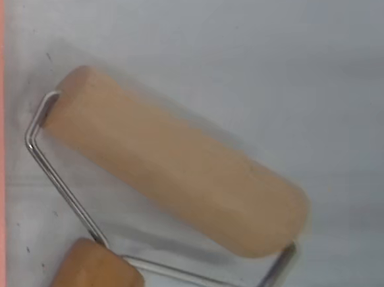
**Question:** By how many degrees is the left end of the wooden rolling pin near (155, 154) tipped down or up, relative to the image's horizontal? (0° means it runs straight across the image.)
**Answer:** 33 degrees up

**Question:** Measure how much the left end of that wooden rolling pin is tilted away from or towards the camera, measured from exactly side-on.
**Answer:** 23 degrees towards

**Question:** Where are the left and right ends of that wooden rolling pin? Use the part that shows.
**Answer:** (56, 88) and (290, 242)

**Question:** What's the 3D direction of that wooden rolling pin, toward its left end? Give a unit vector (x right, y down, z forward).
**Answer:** (-0.73, -0.55, -0.39)

